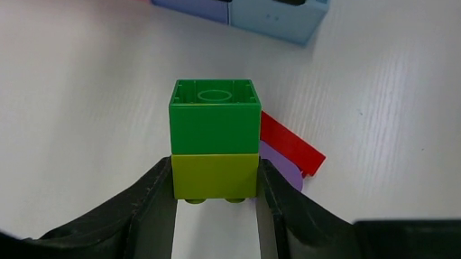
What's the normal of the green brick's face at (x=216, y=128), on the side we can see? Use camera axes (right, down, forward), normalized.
x=0.03, y=0.35, z=-0.93
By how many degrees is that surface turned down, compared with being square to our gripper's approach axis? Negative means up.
-30
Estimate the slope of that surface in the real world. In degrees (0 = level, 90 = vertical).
29°
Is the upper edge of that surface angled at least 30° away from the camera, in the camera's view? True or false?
false
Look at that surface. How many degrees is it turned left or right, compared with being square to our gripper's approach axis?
right by 2°
